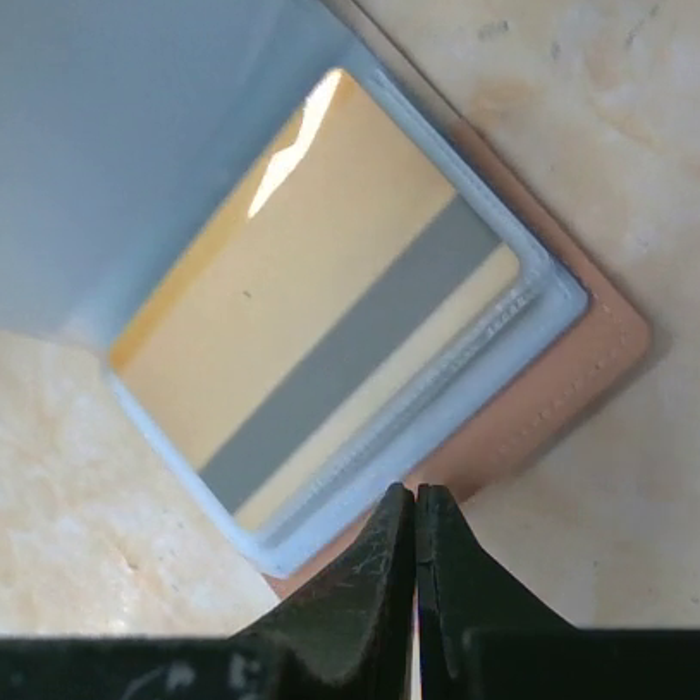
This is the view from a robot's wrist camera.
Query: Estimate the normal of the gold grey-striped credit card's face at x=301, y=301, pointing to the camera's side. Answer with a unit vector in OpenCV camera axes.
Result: x=-0.41, y=0.10, z=-0.91
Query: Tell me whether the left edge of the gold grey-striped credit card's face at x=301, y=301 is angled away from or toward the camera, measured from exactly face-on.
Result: away from the camera
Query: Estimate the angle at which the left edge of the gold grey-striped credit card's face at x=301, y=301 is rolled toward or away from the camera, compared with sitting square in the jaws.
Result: away from the camera by 18 deg
